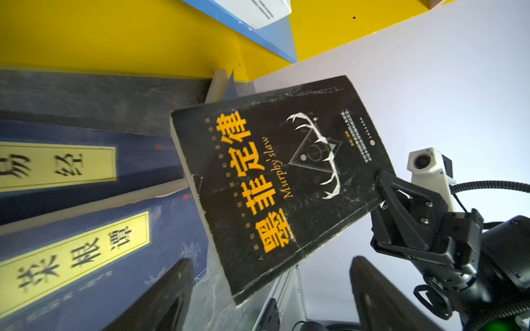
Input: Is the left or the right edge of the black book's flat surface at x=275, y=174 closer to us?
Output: Left
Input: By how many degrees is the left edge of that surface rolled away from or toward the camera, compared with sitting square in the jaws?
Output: 20 degrees toward
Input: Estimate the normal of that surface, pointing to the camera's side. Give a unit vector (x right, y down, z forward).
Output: x=0.34, y=-0.27, z=-0.90
